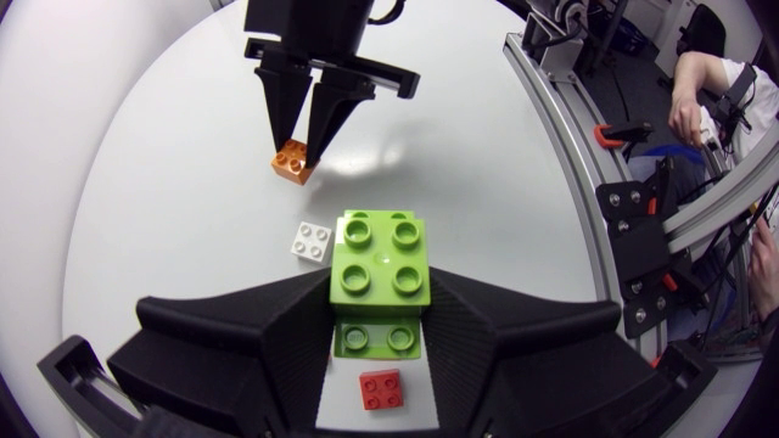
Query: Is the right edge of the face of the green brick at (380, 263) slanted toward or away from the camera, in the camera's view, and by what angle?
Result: 0 degrees
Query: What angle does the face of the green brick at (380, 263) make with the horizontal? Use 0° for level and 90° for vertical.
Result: 9 degrees
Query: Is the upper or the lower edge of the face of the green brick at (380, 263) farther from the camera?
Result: Upper
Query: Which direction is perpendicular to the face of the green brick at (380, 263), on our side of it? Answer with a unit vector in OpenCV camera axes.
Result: x=0.03, y=-0.49, z=-0.87
